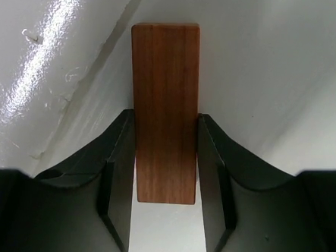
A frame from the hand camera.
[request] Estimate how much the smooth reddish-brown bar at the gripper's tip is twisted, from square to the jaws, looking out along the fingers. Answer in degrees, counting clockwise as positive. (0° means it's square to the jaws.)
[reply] 0
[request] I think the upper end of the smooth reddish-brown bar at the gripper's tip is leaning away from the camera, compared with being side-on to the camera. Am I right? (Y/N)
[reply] N
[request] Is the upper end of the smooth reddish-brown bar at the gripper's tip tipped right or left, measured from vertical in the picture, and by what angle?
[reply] 0°.
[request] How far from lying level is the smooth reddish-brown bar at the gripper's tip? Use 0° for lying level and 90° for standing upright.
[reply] 2°.
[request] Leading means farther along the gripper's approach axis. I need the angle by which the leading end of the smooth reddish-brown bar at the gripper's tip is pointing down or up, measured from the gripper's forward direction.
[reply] 55° up.
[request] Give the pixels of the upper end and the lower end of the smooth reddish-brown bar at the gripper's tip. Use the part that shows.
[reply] (166, 23) and (166, 204)
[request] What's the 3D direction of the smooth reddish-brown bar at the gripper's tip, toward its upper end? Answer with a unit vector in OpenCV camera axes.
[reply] (0.00, -0.92, -0.39)
